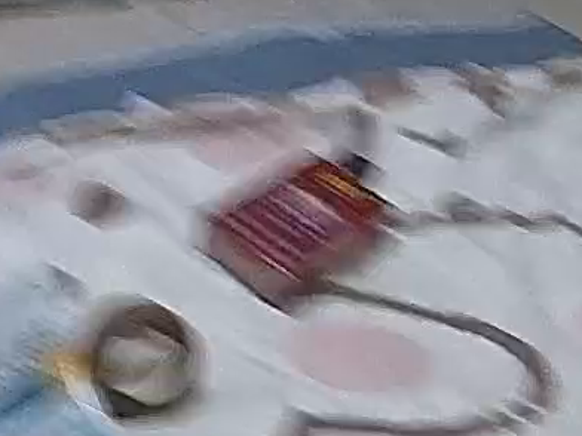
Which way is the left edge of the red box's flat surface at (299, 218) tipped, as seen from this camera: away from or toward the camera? toward
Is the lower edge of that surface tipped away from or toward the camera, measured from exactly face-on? toward
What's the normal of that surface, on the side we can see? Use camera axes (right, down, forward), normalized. [0.23, -0.73, -0.64]
